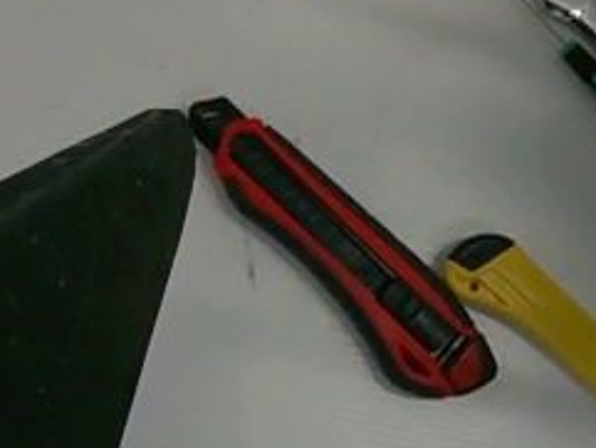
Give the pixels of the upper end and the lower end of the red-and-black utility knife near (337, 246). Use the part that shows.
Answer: (196, 103) and (481, 390)
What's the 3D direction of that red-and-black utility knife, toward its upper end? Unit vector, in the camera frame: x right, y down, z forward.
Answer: x=-0.70, y=-0.71, z=0.02
